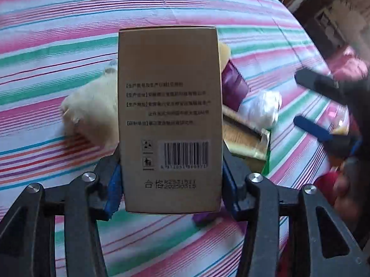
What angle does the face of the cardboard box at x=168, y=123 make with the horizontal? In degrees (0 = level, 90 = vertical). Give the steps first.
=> Normal (right, down, forward): [0.05, 0.15, -0.99]
Up: [0.43, -0.25, -0.87]
Result: 33°
